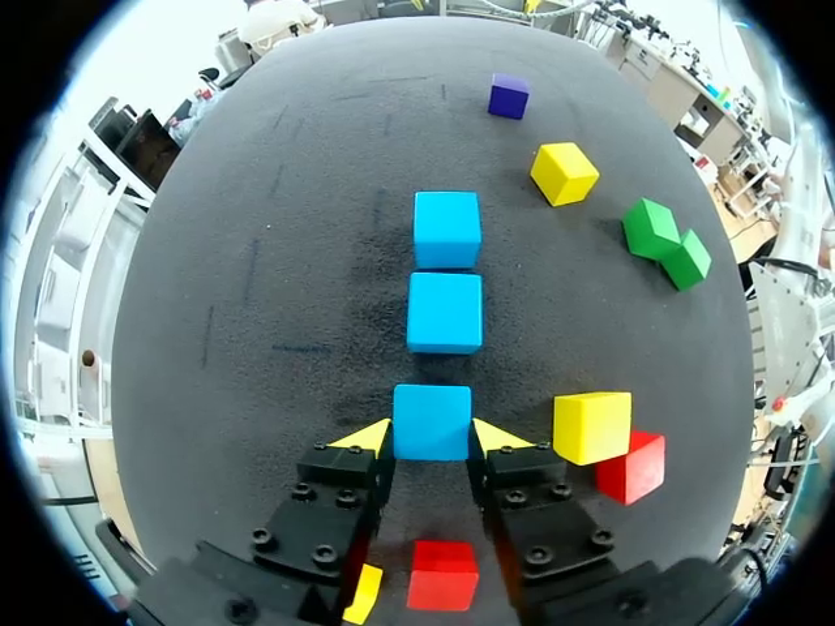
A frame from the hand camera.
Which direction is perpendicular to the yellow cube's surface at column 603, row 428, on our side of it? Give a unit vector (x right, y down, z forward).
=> [-0.06, -0.27, -0.96]
